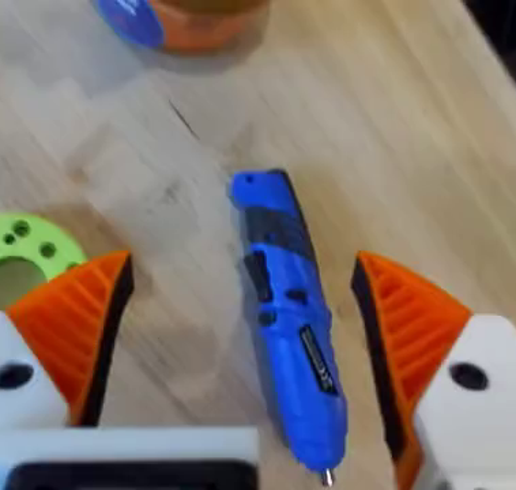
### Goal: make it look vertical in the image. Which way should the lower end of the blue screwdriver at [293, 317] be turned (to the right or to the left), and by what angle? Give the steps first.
Ends: lower [328, 485]; upper [262, 168]
Result: turn it to the left by 12 degrees

